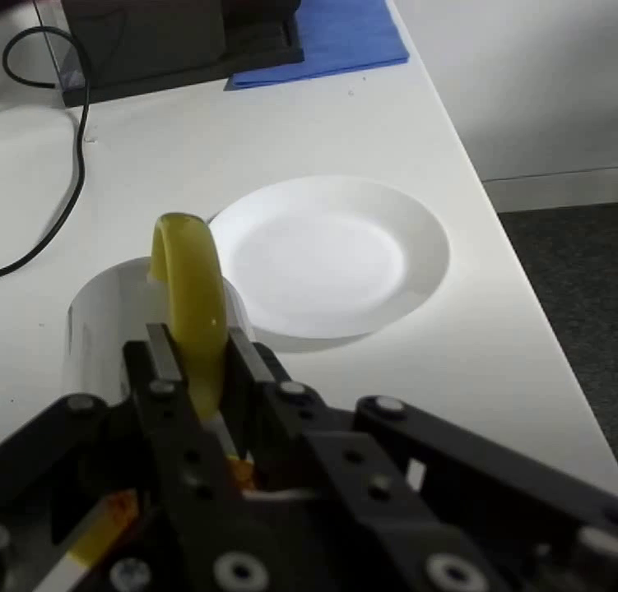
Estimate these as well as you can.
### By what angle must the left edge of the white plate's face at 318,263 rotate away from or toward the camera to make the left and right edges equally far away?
Turn it away from the camera by 1°.

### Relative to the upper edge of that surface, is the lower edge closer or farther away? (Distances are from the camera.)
Closer.

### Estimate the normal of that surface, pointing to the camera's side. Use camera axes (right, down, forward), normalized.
x=0.00, y=-0.68, z=-0.73

